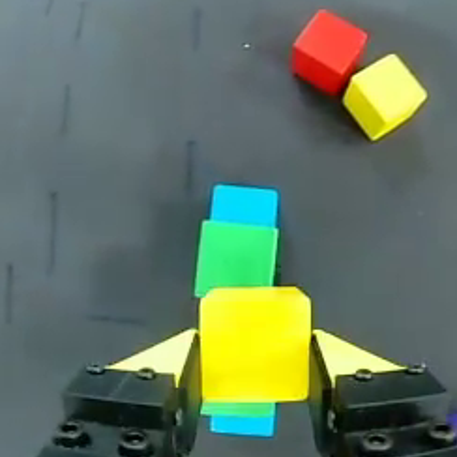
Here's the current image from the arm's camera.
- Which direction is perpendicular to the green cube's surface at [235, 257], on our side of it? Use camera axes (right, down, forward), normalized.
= (-0.10, -0.08, -0.99)
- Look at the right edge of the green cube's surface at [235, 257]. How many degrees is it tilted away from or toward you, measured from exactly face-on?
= 5° toward.
